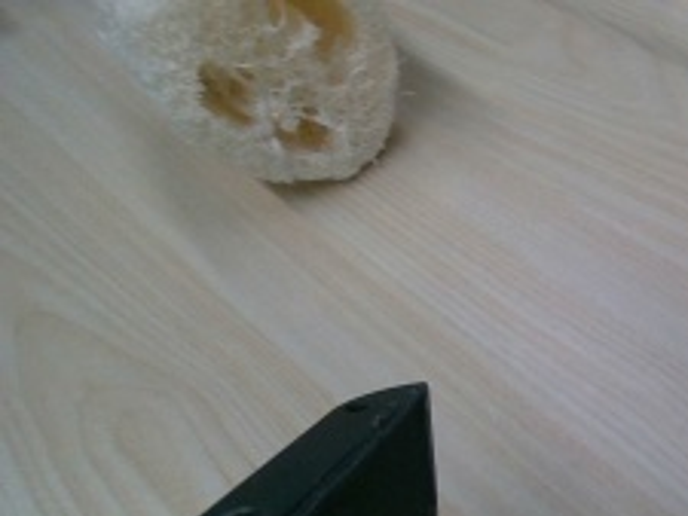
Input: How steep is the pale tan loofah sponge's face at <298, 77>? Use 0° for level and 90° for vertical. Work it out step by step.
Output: Normal (right, down, forward): [0.27, 0.39, -0.88]
Up: [-0.38, -0.65, -0.66]
Result: 77°
